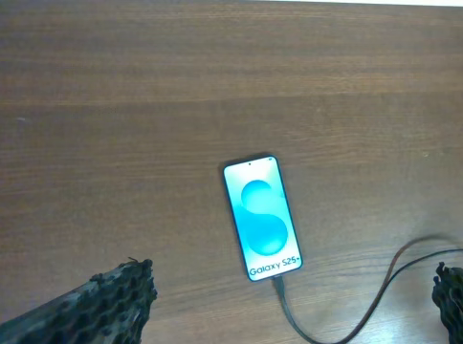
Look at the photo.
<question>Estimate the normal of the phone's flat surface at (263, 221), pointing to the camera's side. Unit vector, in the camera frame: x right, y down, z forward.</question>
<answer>(-0.03, -0.10, -0.99)</answer>
